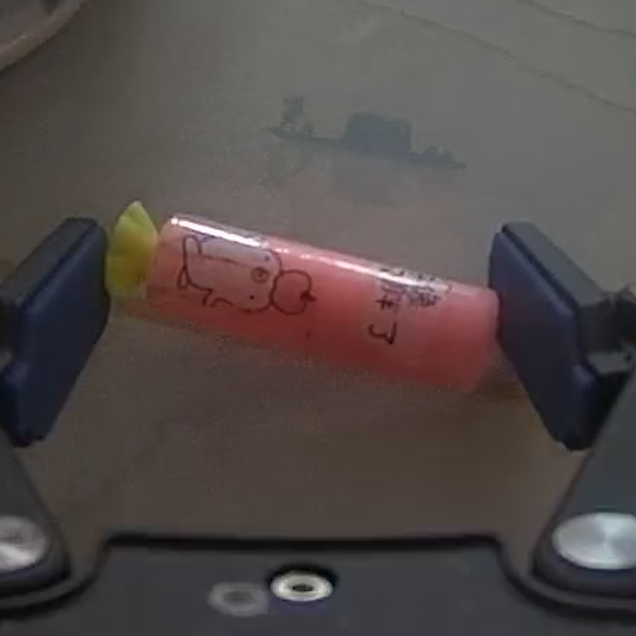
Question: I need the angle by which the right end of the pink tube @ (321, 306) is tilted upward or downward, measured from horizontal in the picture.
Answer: downward by 15°

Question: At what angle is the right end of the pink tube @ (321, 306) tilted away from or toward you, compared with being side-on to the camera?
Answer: away from me by 5°

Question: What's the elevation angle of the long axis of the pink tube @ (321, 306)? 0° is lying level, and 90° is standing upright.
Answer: 14°

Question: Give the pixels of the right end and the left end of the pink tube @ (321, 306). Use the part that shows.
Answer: (496, 351) and (147, 256)

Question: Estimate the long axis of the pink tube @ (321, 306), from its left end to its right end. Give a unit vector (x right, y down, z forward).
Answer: x=0.96, y=0.27, z=0.08

